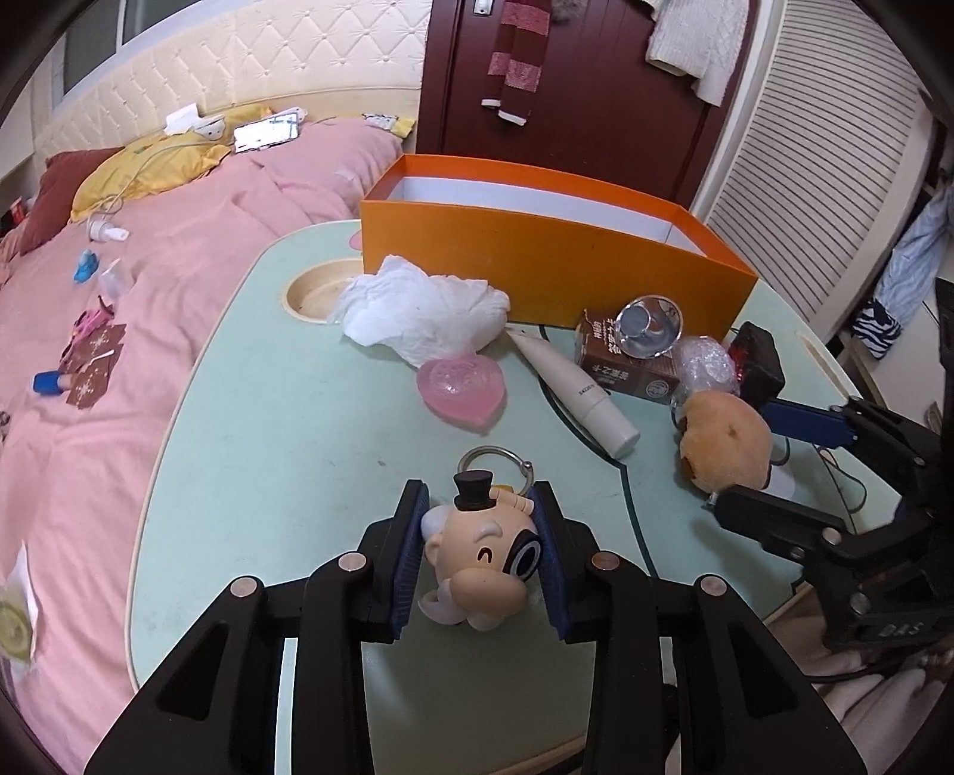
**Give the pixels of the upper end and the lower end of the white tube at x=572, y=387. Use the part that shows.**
x=511, y=325 and x=630, y=451

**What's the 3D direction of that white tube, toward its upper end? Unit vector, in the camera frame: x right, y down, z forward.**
(-0.52, -0.66, 0.55)

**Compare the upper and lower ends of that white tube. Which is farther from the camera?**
the upper end

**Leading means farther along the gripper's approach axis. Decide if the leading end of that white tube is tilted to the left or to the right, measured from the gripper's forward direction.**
to the left

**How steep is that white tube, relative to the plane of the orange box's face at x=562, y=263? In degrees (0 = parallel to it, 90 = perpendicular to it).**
60 degrees

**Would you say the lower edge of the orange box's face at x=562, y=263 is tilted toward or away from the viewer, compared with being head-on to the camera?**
away from the viewer

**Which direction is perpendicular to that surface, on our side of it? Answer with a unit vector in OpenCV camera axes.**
(0.02, 0.74, -0.67)

